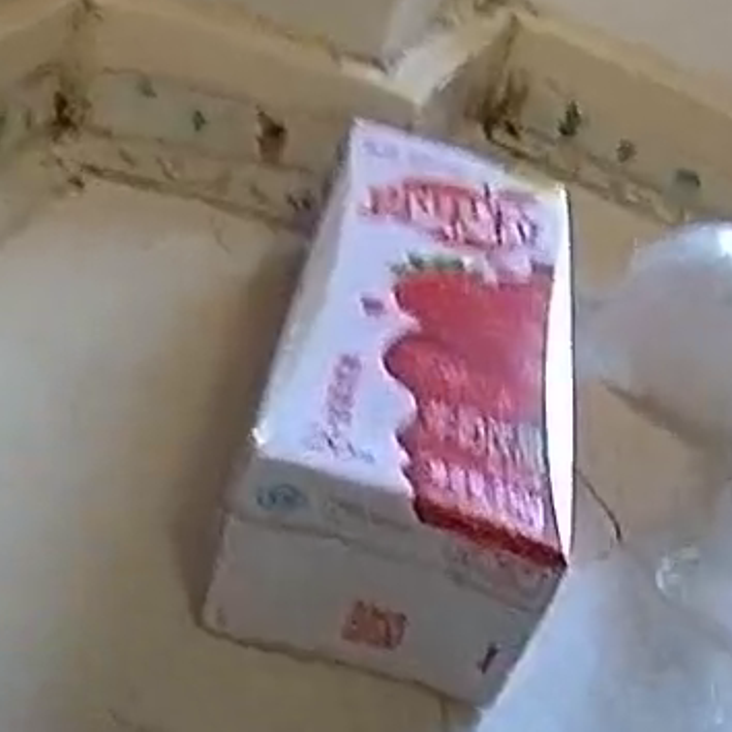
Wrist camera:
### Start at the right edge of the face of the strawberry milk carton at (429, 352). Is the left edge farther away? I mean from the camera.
no

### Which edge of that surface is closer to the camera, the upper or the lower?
the lower edge

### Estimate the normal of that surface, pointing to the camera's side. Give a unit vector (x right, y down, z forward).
[0.27, -0.79, -0.56]

